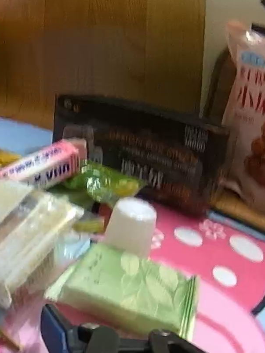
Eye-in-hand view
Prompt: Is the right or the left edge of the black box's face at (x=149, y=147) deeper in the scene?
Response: Left

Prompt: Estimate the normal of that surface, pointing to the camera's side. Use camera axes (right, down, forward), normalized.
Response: [-0.43, 0.17, -0.89]

